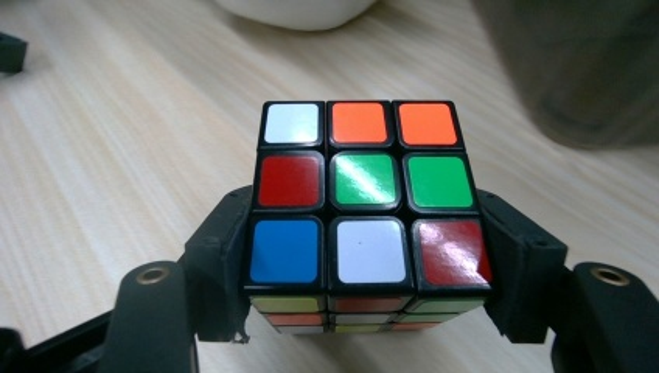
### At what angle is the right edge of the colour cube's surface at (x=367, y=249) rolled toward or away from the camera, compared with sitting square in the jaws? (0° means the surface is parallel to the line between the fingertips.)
0 deg

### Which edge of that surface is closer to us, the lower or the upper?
lower

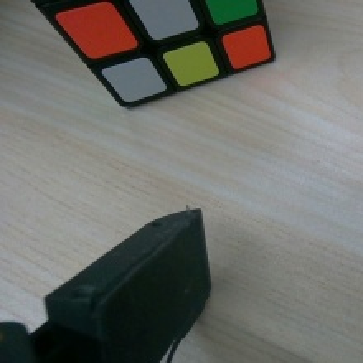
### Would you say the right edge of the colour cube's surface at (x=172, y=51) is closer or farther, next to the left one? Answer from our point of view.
farther

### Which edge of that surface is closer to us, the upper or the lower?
upper

